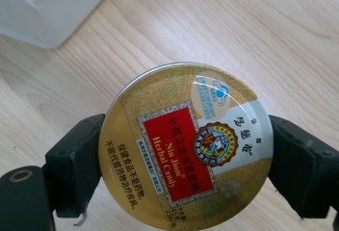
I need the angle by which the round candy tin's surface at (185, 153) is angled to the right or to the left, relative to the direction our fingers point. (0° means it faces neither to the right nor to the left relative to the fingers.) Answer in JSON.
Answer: {"direction": "right", "degrees": 1}
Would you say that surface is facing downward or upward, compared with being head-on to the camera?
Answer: down
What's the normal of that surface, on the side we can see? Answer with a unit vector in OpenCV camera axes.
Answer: x=0.04, y=0.16, z=-0.99
